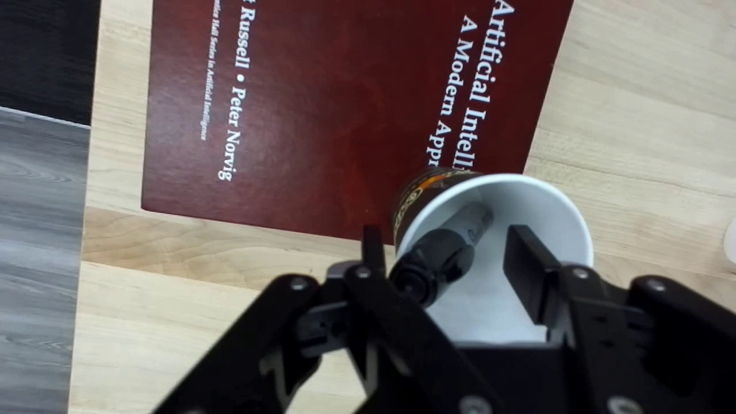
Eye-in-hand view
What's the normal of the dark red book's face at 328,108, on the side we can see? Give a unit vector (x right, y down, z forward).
x=0.09, y=0.27, z=-0.96
